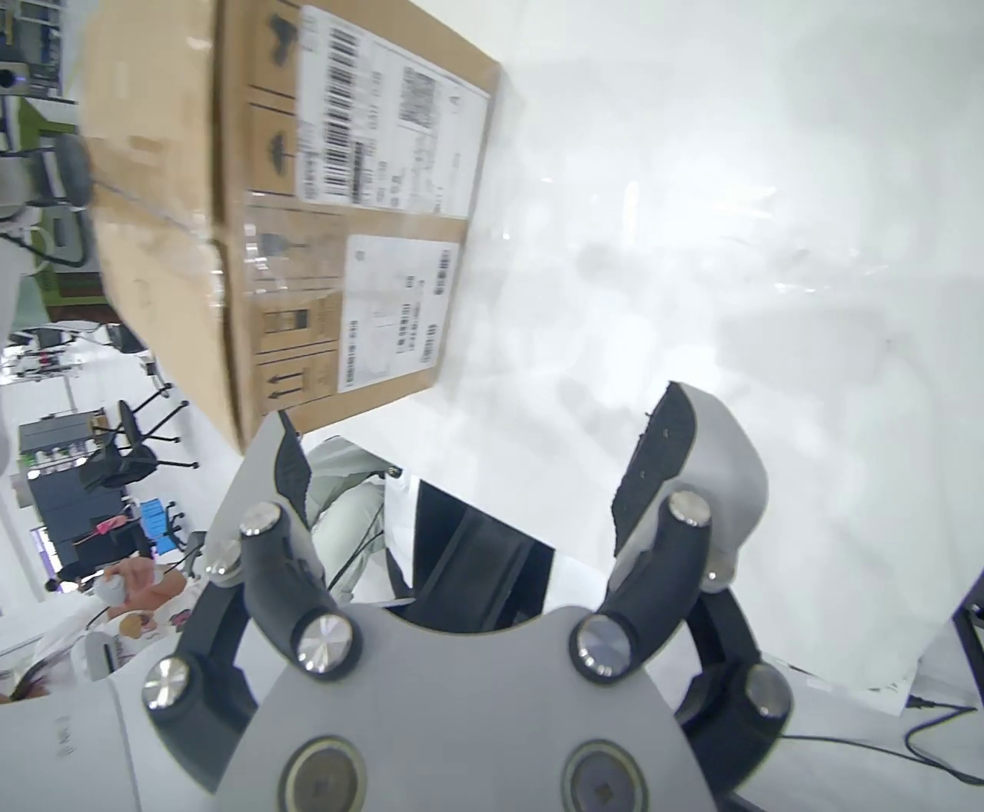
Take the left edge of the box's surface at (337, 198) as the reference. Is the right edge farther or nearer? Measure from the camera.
farther

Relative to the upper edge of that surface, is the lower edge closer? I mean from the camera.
no

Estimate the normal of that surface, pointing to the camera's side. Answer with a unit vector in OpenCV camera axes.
[0.79, 0.46, -0.40]

